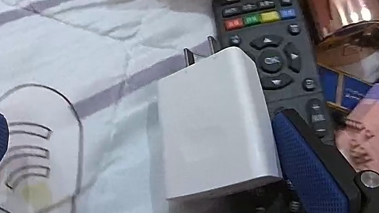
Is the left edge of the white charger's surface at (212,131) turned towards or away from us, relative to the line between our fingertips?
Away from us
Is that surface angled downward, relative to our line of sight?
No
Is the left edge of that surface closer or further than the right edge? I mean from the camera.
Further
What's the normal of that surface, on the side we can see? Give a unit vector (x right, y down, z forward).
(-0.52, -0.31, -0.79)
